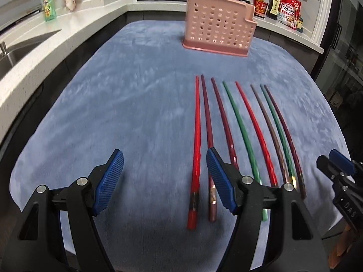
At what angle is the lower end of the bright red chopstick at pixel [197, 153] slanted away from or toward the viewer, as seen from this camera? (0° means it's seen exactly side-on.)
Toward the viewer by 34 deg
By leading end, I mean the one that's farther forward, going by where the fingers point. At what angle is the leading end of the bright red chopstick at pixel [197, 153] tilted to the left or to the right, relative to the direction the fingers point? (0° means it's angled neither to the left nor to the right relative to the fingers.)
To the right by 10 deg
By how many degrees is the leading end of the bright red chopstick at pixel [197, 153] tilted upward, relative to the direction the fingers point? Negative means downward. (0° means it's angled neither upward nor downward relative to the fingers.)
33
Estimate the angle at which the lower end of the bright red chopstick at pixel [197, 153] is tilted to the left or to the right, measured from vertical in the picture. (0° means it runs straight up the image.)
To the left by 2 deg
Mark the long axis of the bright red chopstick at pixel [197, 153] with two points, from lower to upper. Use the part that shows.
[191, 229] and [196, 75]
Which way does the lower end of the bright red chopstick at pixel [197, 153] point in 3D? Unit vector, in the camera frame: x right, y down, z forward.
(-0.07, 0.84, -0.53)
